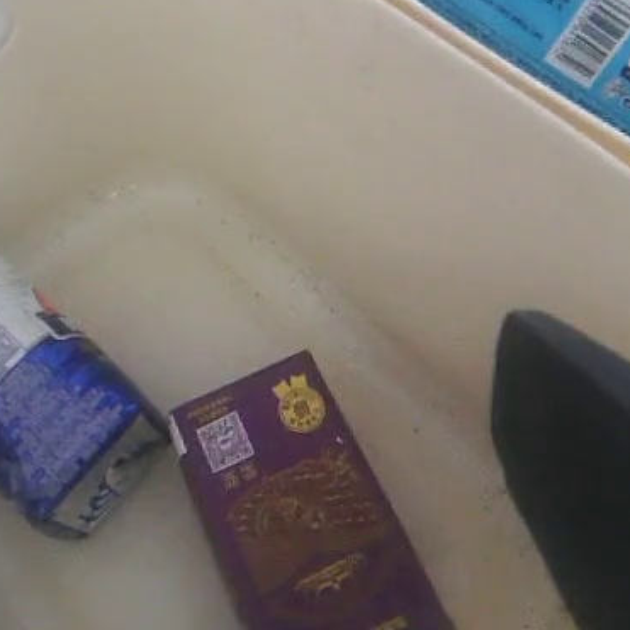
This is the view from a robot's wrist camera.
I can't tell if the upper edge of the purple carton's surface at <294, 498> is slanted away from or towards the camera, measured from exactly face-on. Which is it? away
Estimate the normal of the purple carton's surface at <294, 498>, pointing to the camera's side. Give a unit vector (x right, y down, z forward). [0.01, -0.45, -0.89]
